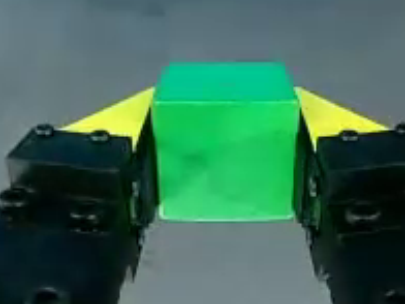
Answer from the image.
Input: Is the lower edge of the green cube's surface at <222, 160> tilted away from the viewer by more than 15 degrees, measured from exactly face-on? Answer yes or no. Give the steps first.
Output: Normal (right, down, forward): [-0.06, 0.43, -0.90]
Result: Yes
